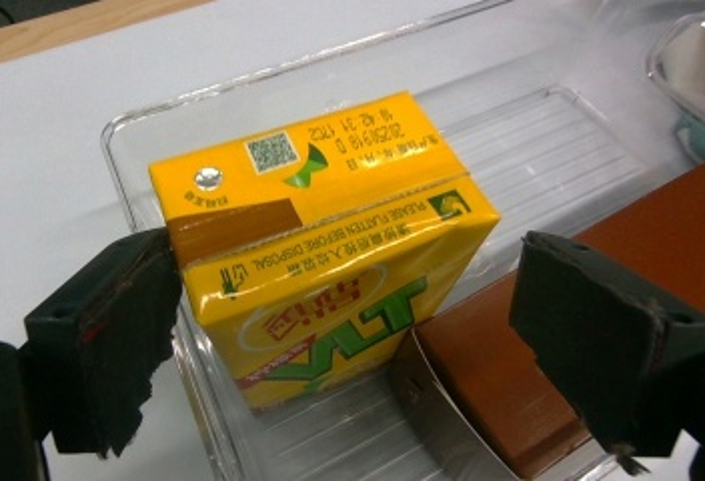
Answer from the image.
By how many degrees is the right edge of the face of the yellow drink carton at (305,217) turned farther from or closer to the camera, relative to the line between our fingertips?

0 deg

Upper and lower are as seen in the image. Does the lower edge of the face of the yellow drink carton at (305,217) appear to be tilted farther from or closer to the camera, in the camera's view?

Closer

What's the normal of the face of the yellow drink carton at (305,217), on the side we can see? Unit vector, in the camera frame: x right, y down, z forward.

x=0.09, y=-0.47, z=-0.88

